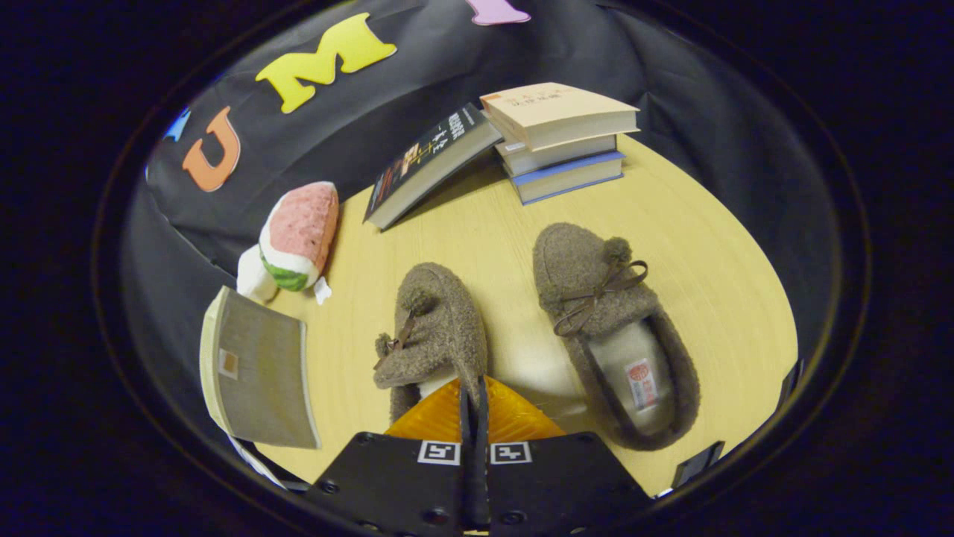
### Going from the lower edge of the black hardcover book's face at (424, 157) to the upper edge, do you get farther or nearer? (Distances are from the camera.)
farther

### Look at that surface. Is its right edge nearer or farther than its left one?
nearer

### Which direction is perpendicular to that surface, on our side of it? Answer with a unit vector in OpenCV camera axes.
[-0.63, -0.35, -0.70]

